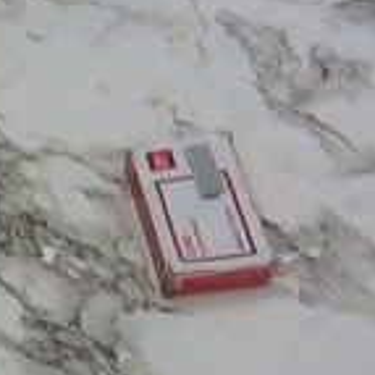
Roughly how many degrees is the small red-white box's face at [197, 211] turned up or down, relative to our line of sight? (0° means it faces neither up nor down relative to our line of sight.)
37° up
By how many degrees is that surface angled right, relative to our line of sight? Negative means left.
10
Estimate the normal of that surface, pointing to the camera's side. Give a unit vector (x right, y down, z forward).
(0.13, -0.61, -0.78)
